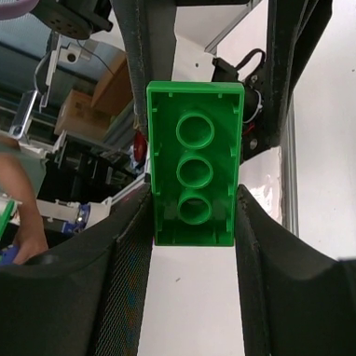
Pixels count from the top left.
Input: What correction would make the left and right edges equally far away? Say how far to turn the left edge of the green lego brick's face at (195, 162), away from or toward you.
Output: 0°
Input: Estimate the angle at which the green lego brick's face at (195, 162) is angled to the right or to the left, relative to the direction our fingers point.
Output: 3° right
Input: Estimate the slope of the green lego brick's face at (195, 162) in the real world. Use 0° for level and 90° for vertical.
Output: 74°
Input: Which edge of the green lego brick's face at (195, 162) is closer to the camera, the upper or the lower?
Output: Upper
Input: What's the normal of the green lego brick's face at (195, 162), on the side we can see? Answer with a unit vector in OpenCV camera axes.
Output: (-0.05, 0.42, -0.91)
